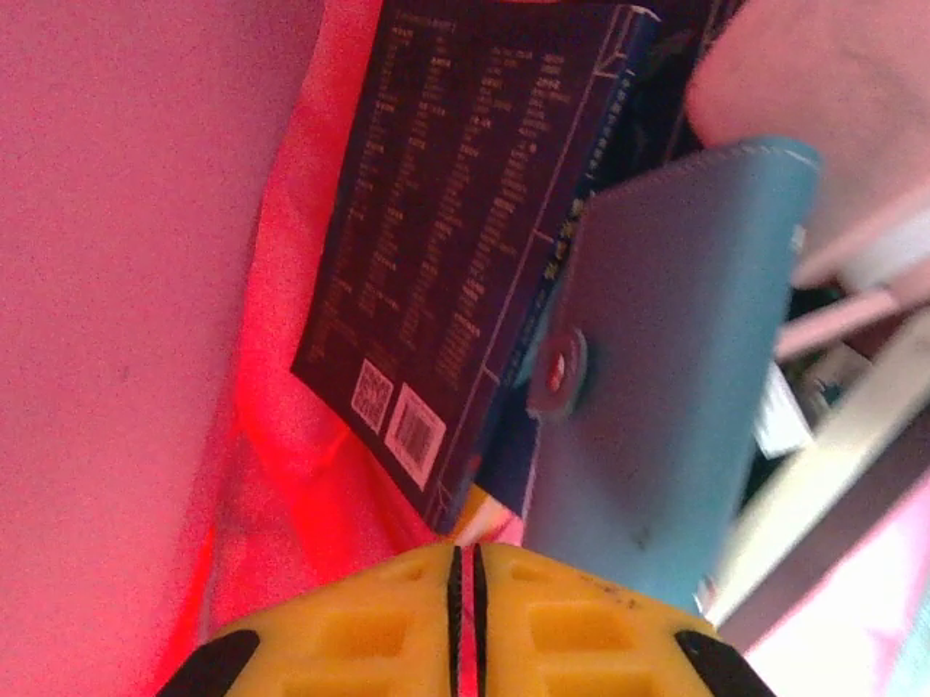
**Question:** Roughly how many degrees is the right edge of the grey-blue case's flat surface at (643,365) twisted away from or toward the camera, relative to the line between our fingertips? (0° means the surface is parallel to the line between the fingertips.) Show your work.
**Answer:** Normal (right, down, forward): (-0.90, -0.18, -0.40)
Line between the fingertips: (1.00, 0.00, 0.00)
Result: 64° toward

